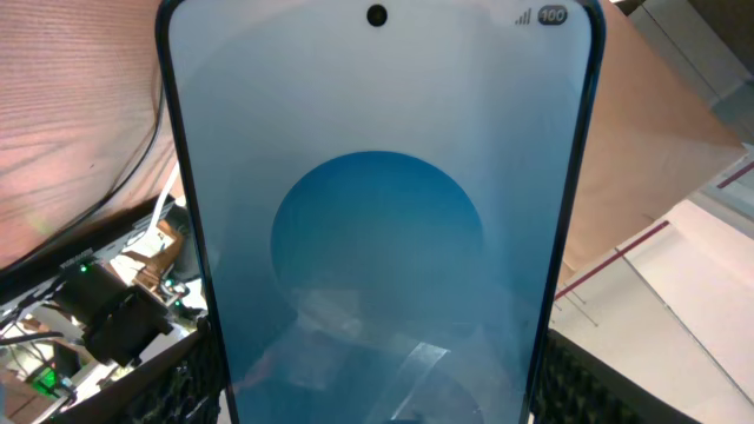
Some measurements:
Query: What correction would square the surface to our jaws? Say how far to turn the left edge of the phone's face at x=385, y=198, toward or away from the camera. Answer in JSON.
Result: {"turn": "toward", "degrees": 2}
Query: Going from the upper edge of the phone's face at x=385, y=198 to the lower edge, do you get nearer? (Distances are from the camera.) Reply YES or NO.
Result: NO
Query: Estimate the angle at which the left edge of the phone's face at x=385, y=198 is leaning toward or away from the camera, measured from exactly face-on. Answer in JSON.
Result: {"direction": "away", "degrees": 1}
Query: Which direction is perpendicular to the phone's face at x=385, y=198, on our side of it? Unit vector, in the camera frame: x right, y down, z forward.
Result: x=-0.04, y=0.34, z=-0.94
